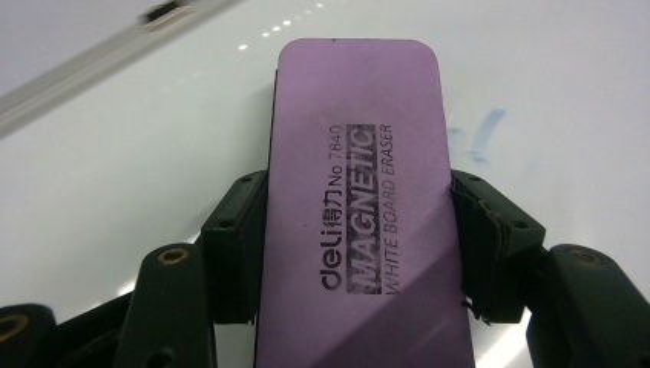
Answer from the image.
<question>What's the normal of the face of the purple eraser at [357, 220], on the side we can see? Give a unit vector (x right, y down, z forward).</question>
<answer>x=0.02, y=-0.31, z=-0.95</answer>
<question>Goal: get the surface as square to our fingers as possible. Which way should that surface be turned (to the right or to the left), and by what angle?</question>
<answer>Turn it 1 degree left</answer>
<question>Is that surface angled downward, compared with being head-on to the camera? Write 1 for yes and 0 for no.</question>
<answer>0</answer>
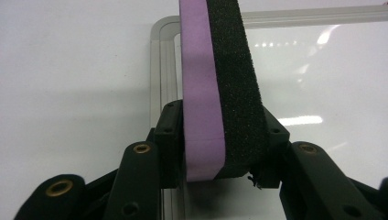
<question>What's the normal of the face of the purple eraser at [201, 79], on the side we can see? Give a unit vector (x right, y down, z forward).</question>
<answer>x=-0.04, y=-0.44, z=-0.90</answer>
